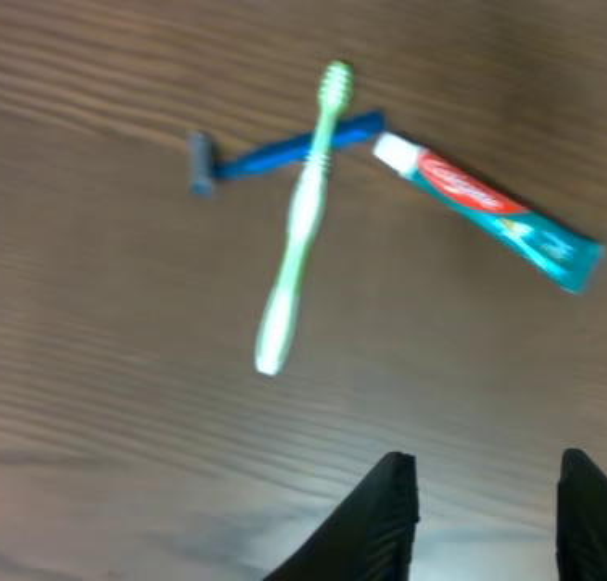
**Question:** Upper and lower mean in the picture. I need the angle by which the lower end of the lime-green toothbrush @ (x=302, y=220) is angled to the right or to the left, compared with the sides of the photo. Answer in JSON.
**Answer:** {"direction": "left", "degrees": 13}

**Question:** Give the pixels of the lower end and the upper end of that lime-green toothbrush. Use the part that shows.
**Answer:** (x=266, y=374) and (x=341, y=62)

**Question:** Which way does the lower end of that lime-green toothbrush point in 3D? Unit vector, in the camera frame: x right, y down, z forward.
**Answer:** (-0.22, 0.98, -0.01)

